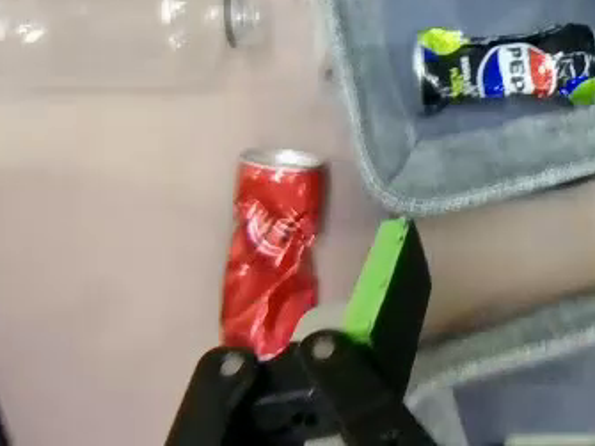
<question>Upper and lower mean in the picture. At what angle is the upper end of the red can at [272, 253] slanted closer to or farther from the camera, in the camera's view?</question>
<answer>closer by 10 degrees</answer>
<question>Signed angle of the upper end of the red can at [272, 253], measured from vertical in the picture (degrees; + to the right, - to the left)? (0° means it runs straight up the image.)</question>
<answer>8</answer>
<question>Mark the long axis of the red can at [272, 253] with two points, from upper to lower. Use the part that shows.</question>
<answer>[288, 150] and [260, 358]</answer>
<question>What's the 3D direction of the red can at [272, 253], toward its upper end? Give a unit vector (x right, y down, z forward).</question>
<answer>[0.16, -0.98, -0.12]</answer>
